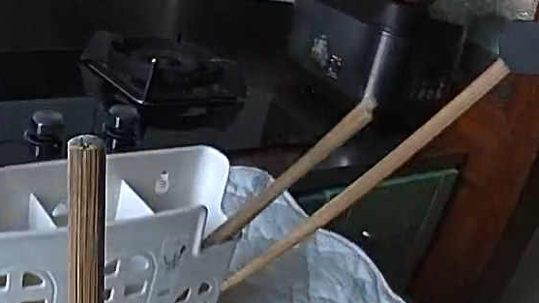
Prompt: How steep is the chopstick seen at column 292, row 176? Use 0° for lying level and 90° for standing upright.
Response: 61 degrees

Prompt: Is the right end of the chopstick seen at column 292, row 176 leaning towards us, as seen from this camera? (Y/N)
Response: Y

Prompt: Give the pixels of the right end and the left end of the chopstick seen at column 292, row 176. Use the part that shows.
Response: column 374, row 103 and column 207, row 246

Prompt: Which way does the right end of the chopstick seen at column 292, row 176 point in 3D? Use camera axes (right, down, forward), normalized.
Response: (0.66, -0.59, -0.47)

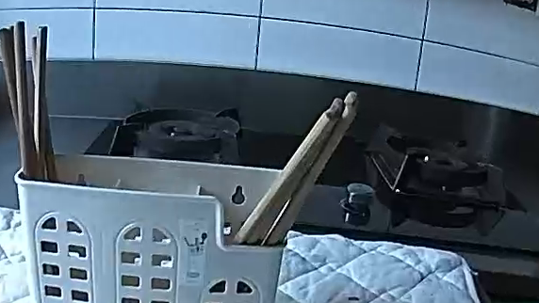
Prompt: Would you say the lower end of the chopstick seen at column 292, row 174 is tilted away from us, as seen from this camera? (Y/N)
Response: Y

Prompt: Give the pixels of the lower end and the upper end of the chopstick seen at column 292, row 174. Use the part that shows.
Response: column 242, row 248 and column 341, row 100

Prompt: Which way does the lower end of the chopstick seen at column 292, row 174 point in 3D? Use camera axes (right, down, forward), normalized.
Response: (-0.40, 0.67, 0.62)

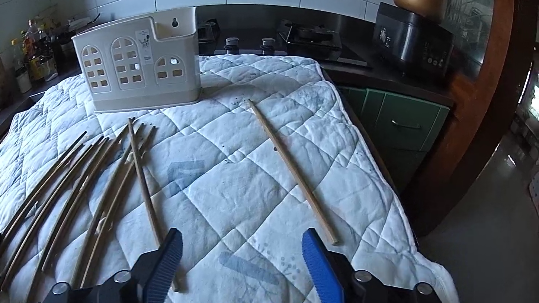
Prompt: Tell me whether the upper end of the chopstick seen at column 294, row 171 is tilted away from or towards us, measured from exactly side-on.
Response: Away

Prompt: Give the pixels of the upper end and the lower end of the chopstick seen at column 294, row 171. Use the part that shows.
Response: column 248, row 99 and column 336, row 244

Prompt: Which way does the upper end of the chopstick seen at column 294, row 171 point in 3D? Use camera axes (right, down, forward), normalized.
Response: (-0.36, -0.63, 0.69)

